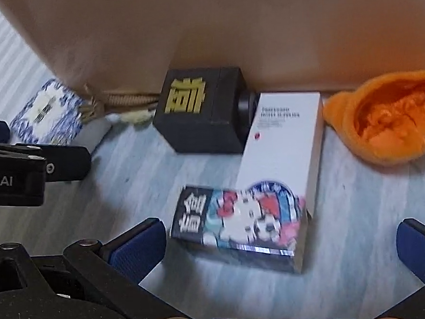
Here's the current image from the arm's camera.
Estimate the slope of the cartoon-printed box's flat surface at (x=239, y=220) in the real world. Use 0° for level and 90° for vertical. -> 3°.
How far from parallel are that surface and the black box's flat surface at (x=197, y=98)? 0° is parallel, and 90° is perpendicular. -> 7°.
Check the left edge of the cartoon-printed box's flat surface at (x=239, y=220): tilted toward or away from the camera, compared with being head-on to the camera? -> Away.
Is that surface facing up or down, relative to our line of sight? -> Up.
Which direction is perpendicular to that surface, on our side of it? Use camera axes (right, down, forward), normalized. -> x=-0.31, y=-0.50, z=-0.81
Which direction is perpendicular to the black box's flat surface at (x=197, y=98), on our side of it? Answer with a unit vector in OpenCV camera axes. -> x=-0.31, y=-0.39, z=-0.87
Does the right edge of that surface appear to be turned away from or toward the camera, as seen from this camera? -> Toward.
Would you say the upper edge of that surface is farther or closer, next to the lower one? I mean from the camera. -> Farther.
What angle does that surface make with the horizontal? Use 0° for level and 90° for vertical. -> 5°.
